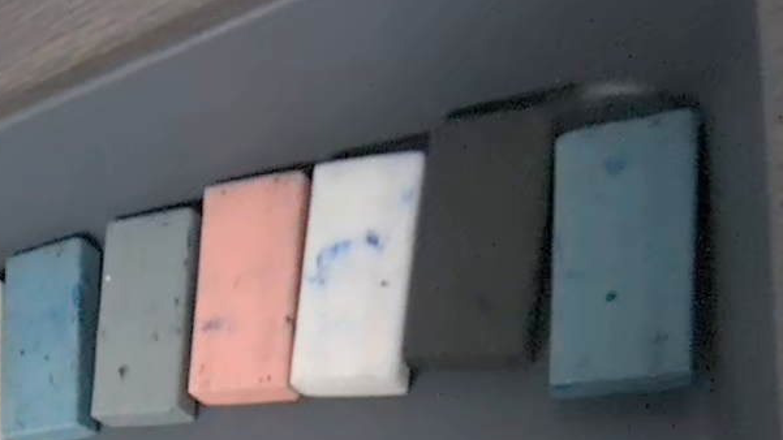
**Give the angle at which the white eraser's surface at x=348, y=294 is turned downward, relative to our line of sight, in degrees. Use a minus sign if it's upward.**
-22

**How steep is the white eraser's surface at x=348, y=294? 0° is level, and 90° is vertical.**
2 deg.

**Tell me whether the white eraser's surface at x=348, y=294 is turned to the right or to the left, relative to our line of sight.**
Left.

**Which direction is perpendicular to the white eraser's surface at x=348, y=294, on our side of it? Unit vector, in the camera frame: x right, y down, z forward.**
x=-0.32, y=-0.41, z=-0.86

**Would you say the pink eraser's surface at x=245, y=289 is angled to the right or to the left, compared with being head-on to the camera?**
Left.

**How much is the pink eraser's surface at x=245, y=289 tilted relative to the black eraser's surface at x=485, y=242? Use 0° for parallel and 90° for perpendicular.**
1 deg.

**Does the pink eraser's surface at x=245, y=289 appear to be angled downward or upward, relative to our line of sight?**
Up.

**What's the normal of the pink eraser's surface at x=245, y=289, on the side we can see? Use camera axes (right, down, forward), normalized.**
x=-0.30, y=-0.41, z=-0.86

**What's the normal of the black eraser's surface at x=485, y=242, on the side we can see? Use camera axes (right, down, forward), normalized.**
x=-0.31, y=-0.43, z=-0.85

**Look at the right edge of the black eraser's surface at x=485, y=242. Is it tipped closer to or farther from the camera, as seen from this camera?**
Closer.

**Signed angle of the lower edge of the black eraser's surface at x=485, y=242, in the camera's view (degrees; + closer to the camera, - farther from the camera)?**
25

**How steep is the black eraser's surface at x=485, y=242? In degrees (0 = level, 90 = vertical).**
3 deg.

